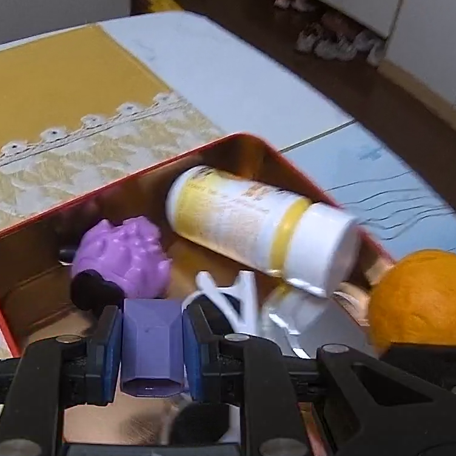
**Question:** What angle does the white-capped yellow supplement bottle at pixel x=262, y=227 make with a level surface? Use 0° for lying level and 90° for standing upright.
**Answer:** 17°

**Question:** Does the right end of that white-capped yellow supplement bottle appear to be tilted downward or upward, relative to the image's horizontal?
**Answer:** down

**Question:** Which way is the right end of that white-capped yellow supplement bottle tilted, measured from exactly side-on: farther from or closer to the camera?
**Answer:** closer

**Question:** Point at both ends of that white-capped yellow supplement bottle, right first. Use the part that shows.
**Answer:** x=353, y=265 and x=170, y=189

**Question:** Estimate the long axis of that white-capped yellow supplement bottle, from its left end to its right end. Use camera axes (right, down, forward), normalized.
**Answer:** (0.79, 0.34, -0.51)

